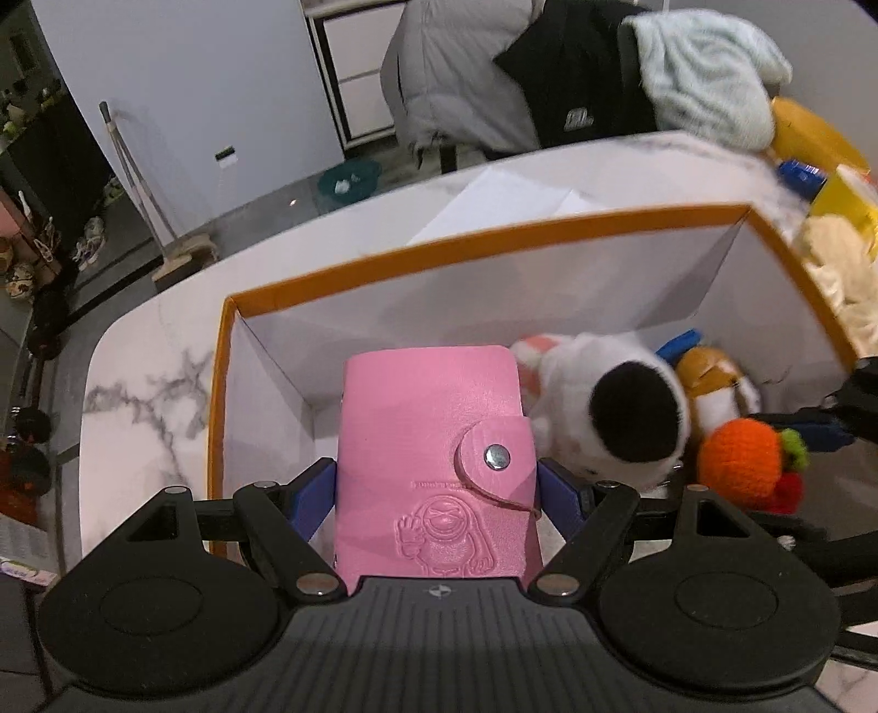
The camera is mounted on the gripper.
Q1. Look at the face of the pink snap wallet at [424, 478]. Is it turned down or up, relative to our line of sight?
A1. Up

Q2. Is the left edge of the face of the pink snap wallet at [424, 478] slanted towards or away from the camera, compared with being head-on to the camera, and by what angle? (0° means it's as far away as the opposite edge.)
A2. 6 degrees away from the camera

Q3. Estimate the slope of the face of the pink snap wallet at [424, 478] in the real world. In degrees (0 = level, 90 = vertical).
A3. 3 degrees

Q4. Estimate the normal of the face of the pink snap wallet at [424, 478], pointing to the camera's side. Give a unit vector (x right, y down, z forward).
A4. x=-0.07, y=-0.54, z=-0.84

